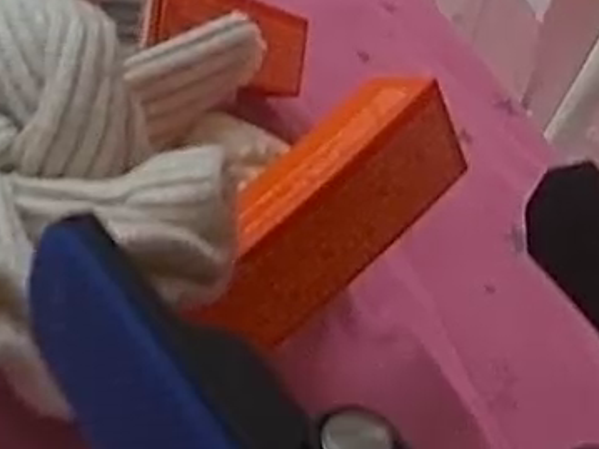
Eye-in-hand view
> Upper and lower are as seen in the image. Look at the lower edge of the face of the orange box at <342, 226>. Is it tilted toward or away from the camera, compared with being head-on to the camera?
Away from the camera
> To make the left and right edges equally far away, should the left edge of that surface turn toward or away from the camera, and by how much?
Turn it 41° away from the camera
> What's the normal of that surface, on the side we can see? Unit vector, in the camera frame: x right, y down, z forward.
(0.60, 0.23, -0.76)
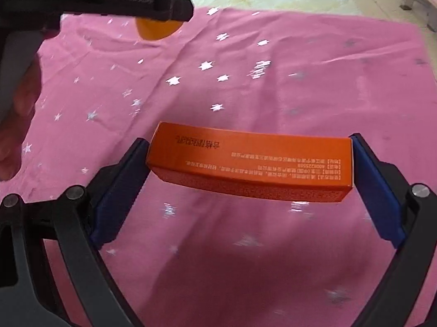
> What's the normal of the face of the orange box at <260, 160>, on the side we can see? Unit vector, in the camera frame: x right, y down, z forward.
(-0.19, -0.36, -0.91)
